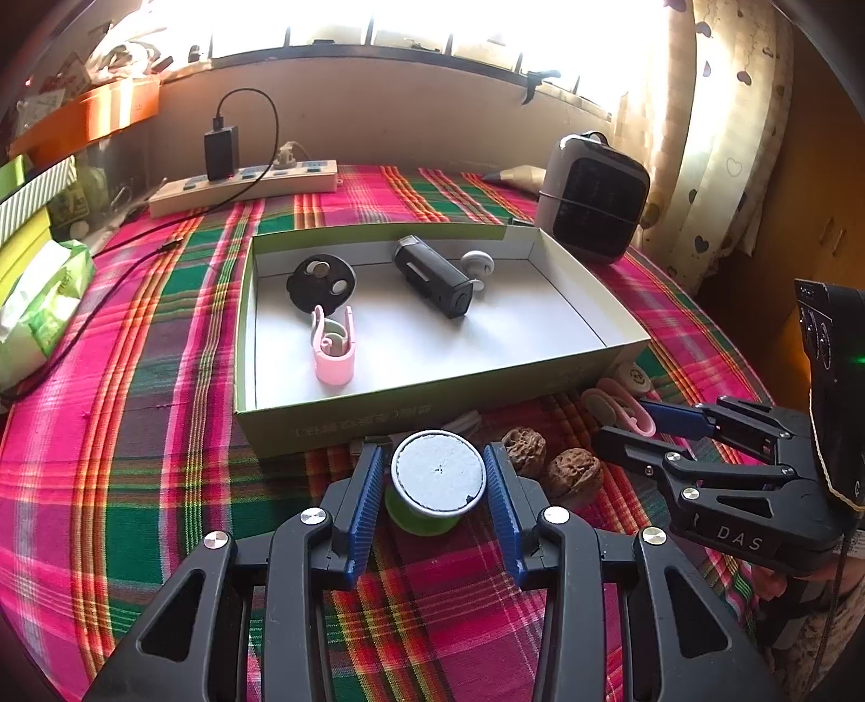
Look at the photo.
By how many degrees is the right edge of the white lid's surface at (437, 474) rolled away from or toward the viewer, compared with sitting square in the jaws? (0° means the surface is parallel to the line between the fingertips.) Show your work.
Normal (right, down, forward): [0.11, -0.69, -0.72]
Line between the fingertips: [1.00, 0.01, 0.01]
Result: Away from the viewer by 5°
